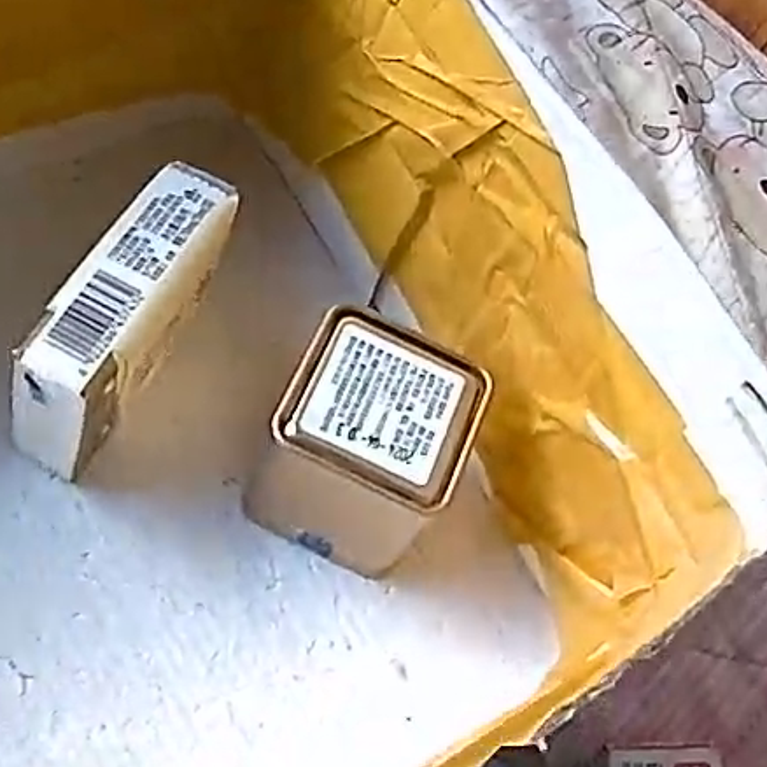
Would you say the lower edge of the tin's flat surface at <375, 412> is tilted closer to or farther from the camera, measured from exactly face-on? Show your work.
Normal (right, down, forward): (0.26, -0.46, -0.85)
Result: Closer to the camera

